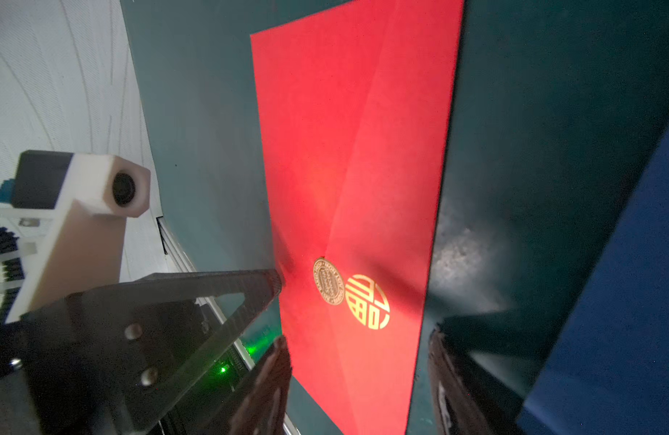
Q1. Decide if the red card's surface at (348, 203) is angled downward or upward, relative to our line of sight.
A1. down

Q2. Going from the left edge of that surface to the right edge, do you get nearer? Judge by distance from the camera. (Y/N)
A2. Y

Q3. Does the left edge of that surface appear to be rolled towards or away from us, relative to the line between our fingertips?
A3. away

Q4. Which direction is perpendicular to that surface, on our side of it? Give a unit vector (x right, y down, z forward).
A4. [-0.71, 0.27, -0.65]

